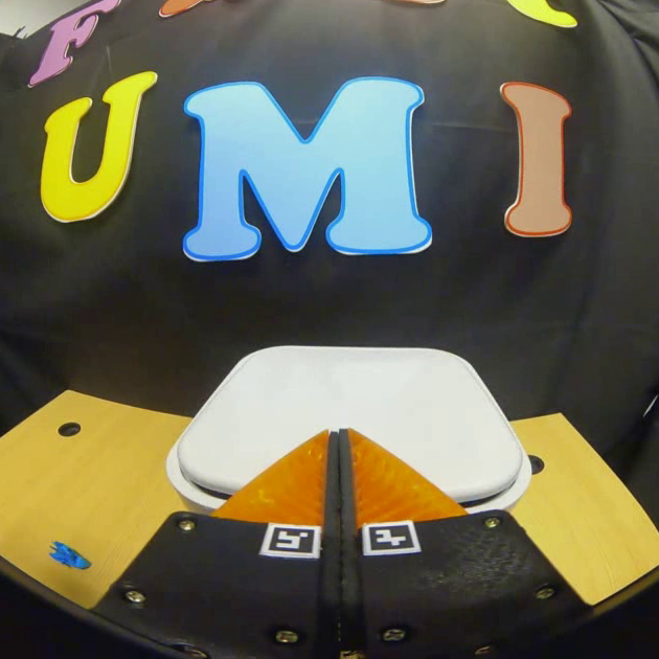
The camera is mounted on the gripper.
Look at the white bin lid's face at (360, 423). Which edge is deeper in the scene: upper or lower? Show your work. Normal (right, down, forward): x=-0.01, y=-0.93, z=-0.37
Result: The upper edge.
